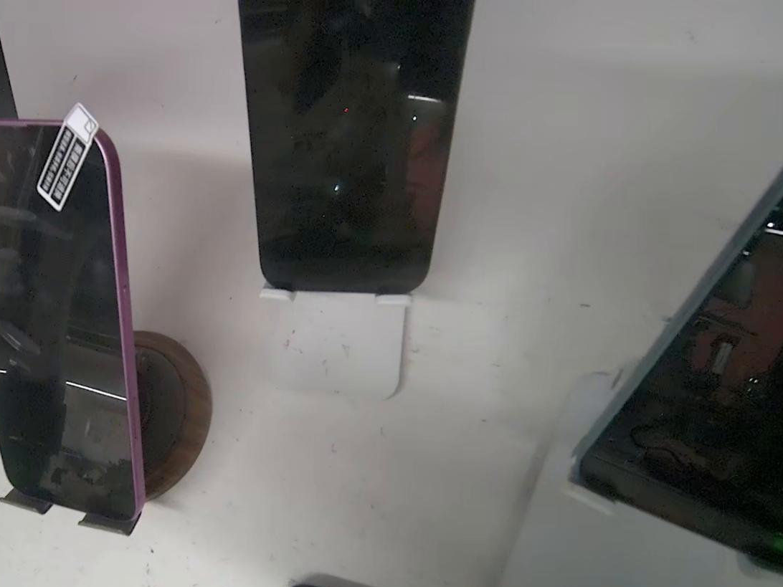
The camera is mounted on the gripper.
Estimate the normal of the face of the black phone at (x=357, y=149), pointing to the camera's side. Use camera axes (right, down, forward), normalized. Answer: [-0.04, 0.52, -0.85]
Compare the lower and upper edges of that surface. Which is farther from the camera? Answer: Lower.
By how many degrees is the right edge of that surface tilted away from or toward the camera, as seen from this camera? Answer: Toward by 5 degrees.
